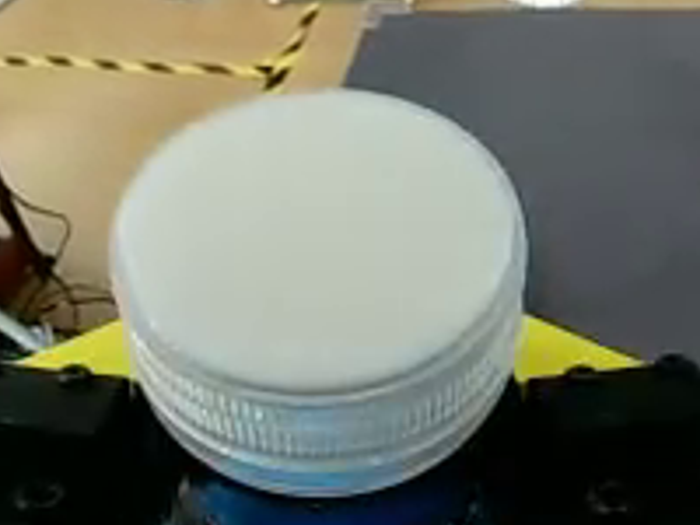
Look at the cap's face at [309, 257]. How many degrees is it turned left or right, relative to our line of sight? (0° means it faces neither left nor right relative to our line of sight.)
5° left.
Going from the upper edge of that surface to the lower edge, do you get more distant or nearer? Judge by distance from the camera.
Nearer.
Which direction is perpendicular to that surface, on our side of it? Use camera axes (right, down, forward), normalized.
[-0.03, -0.52, -0.86]
